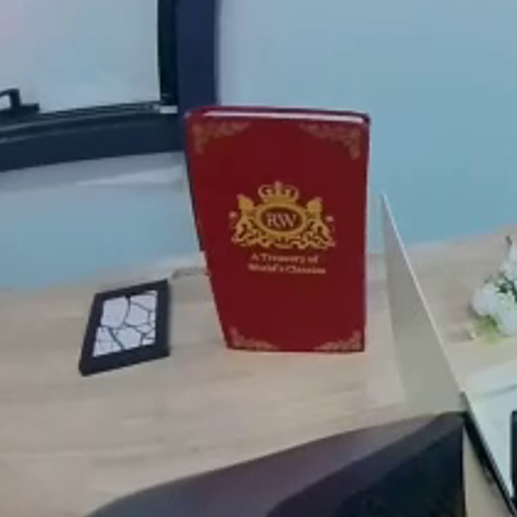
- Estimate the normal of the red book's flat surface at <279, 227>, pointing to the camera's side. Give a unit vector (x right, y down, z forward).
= [-0.28, 0.50, -0.82]
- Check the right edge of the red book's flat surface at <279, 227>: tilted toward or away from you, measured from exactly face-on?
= toward
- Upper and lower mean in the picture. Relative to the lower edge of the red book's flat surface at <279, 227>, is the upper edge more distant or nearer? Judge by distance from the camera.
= nearer
